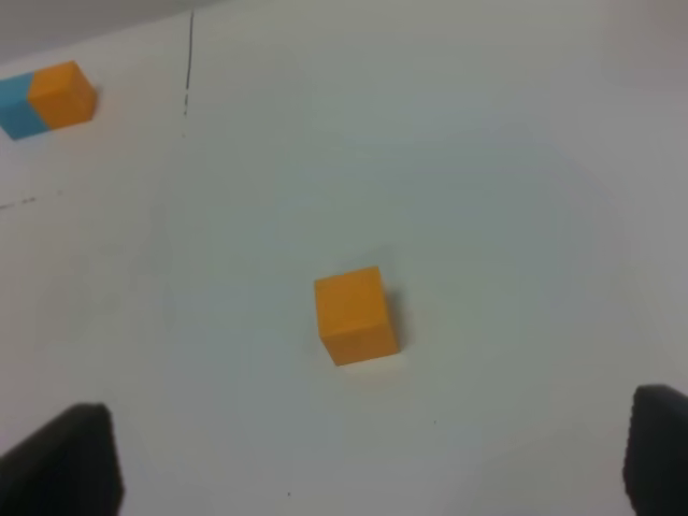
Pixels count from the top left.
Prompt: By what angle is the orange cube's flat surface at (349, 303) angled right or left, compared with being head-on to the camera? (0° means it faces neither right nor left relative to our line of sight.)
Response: Left by 14°.

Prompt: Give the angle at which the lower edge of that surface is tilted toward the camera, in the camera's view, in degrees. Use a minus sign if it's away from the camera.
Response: 31

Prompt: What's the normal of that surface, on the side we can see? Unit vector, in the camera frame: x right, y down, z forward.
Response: x=-0.22, y=-0.56, z=-0.80

